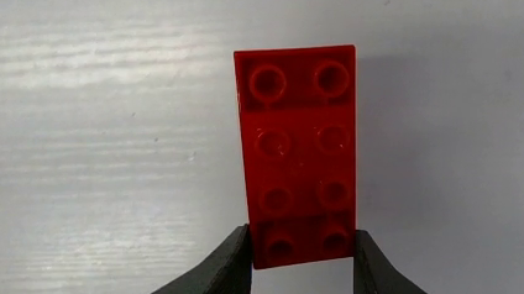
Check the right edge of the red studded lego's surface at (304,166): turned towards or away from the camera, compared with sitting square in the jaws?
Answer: Away
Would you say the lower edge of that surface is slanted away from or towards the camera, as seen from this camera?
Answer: Away
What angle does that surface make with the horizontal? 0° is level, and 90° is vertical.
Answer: 8 degrees
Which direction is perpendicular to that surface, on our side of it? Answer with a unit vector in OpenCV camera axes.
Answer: x=0.05, y=0.25, z=-0.97
